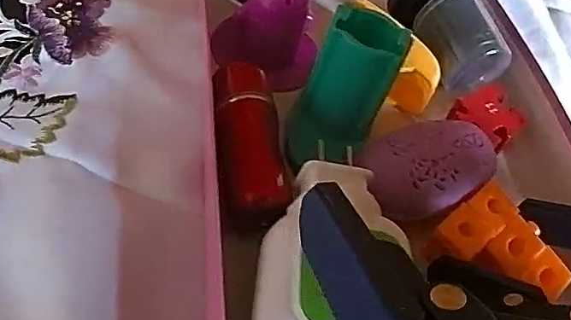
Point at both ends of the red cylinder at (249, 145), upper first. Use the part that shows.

(235, 61) and (261, 229)

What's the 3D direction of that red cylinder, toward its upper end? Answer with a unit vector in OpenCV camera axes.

[-0.18, -0.87, 0.46]

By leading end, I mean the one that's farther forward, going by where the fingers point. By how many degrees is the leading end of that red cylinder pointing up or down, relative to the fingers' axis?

up by 33°

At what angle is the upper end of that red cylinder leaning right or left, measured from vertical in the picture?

left by 9°

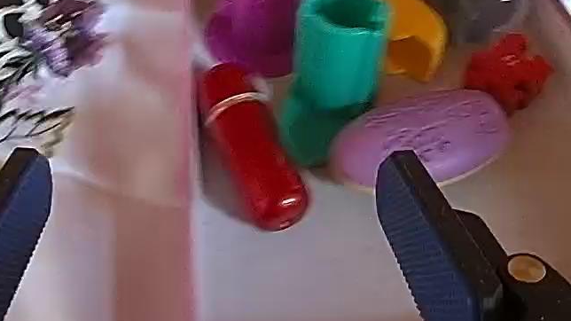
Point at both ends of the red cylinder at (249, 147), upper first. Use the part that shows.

(213, 65) and (286, 228)

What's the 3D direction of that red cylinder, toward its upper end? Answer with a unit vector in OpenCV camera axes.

[-0.40, -0.81, 0.43]

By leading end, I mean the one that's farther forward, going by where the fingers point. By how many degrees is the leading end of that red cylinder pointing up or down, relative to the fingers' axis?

up by 28°

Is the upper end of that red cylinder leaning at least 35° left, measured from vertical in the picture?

no

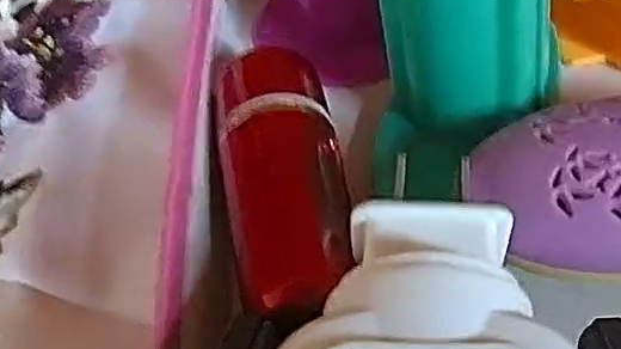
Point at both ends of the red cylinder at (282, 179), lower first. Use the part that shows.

(306, 310) and (260, 47)

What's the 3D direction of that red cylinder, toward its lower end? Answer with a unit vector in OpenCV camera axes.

[0.16, 0.79, -0.59]

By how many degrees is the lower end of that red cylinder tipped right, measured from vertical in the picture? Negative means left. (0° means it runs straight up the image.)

10

